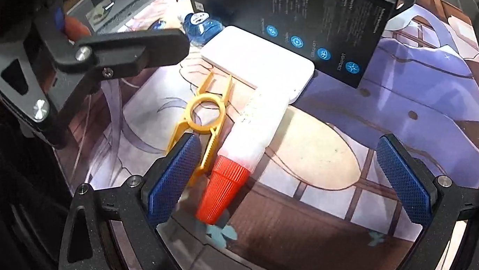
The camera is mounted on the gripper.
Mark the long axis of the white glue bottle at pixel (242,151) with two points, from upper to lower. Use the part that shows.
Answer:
(284,79) and (202,221)
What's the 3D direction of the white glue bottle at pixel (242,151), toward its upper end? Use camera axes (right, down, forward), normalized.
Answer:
[0.50, -0.82, 0.27]
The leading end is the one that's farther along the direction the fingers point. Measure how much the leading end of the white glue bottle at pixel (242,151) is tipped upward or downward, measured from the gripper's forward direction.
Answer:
Up by 35°.
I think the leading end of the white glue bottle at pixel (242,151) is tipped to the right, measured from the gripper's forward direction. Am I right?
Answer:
Yes.
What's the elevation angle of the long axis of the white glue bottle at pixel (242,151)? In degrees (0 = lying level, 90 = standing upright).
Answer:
1°.
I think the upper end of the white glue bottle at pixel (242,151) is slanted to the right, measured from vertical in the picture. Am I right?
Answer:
Yes.
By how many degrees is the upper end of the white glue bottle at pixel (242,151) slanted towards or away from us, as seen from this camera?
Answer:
Away by 15°.
